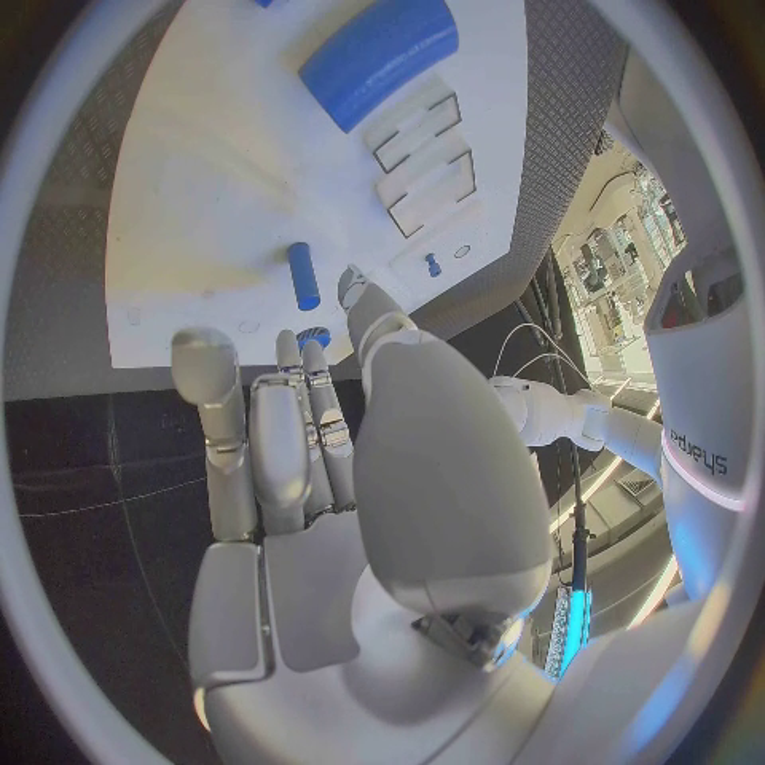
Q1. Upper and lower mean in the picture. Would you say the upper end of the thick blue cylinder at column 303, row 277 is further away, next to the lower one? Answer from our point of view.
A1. Yes

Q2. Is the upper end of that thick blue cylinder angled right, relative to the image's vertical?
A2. No

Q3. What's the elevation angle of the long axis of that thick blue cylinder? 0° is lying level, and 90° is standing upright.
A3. 89°

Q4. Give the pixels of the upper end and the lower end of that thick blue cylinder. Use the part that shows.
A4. column 296, row 243 and column 311, row 310

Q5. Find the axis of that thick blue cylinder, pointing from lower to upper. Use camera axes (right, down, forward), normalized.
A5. [-0.35, -0.93, 0.13]

